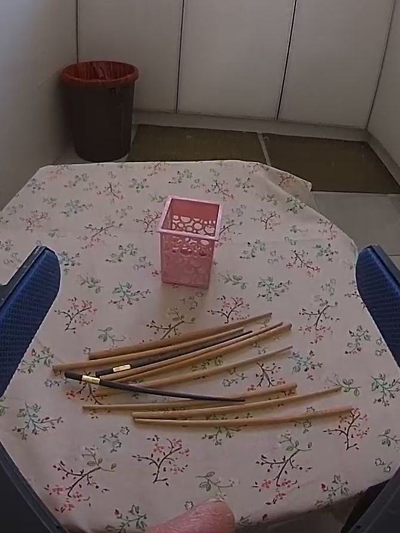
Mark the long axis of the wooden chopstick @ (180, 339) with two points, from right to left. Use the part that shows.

(271, 314) and (87, 356)

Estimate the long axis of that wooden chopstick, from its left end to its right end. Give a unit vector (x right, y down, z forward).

[0.94, -0.20, 0.28]

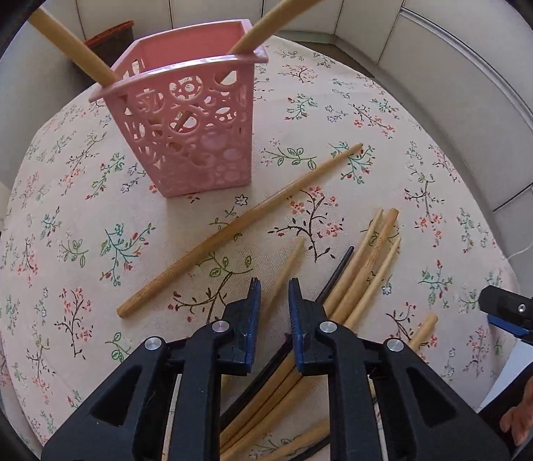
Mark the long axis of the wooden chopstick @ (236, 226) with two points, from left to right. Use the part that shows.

(118, 314) and (362, 144)

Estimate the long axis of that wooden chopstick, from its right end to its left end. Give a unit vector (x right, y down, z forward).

[-0.78, 0.56, -0.28]

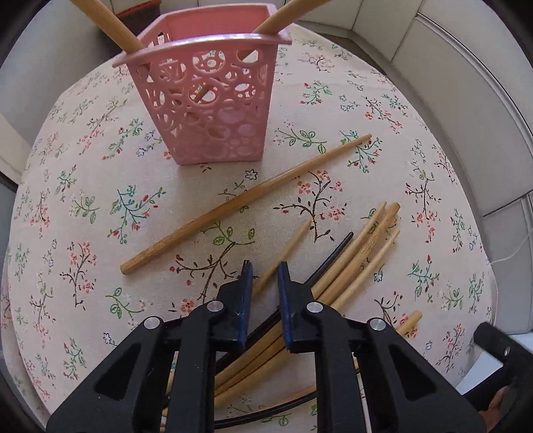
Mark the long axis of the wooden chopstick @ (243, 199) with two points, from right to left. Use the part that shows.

(371, 135) and (121, 271)

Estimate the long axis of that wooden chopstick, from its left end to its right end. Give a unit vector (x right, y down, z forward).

[0.84, -0.48, 0.25]

